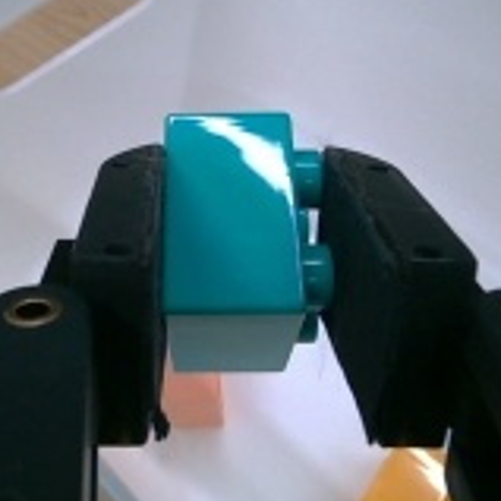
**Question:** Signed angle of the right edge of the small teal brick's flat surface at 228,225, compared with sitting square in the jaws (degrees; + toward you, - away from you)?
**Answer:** 4

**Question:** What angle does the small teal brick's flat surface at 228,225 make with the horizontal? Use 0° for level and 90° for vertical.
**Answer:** 7 deg

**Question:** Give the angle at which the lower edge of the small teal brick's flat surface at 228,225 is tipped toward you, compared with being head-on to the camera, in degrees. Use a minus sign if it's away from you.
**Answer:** 27

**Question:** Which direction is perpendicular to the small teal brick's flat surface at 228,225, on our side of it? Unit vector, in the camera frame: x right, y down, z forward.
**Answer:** [0.02, -0.43, -0.90]

